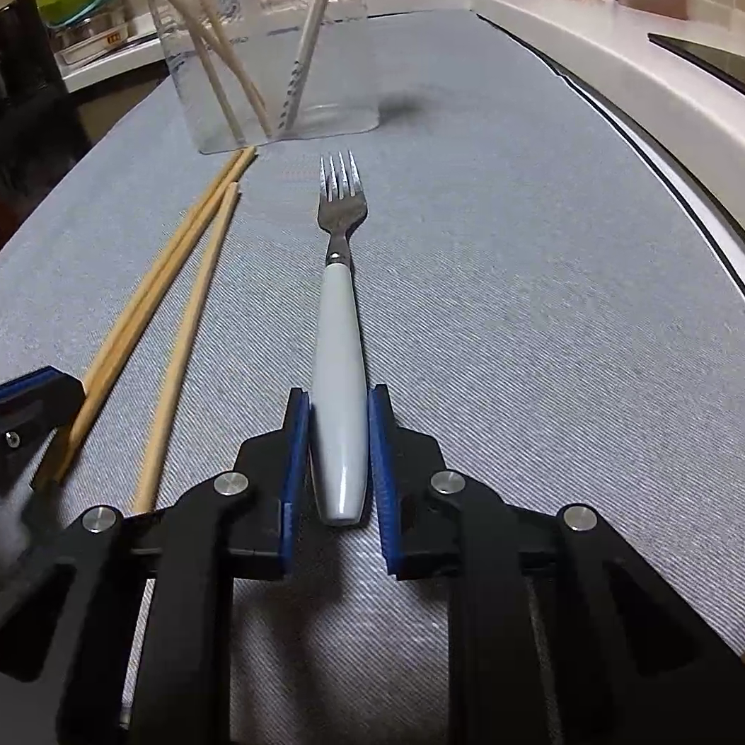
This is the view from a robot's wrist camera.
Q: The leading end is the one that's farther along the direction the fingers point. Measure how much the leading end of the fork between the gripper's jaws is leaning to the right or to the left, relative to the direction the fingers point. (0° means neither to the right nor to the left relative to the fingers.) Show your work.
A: Ends: upper (339, 152); lower (339, 525)
Axis, lower to upper (right, down, forward): [-0.05, -0.76, 0.65]
Fingers: [-0.08, -0.42, 0.90]
Result: 0°.
